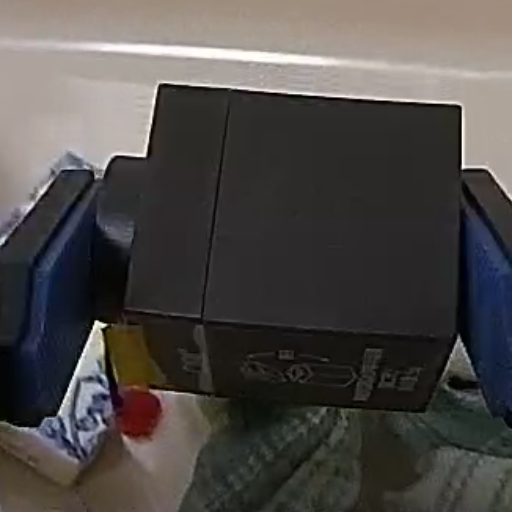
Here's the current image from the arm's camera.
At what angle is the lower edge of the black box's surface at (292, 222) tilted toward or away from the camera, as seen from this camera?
29 degrees toward.
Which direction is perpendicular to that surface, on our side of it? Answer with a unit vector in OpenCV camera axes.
[-0.01, -0.46, -0.89]
